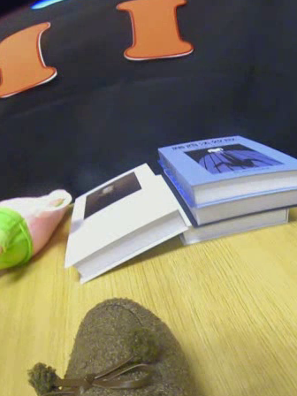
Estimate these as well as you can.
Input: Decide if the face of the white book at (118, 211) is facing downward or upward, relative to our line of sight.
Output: upward
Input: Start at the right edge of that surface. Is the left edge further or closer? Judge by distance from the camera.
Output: further
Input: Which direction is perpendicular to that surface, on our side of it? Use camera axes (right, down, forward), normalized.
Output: (-0.44, -0.80, -0.41)
